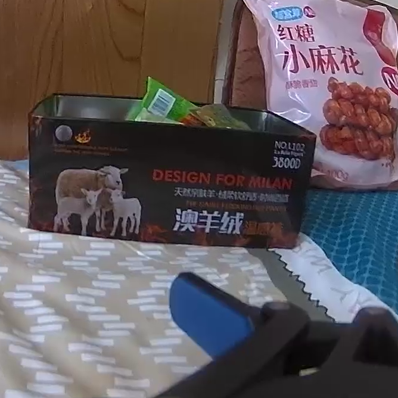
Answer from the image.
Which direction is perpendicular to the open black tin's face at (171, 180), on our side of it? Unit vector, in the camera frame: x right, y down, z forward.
x=0.19, y=0.35, z=-0.92
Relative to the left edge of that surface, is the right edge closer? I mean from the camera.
no
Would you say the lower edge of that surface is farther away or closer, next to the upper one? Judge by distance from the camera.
farther away
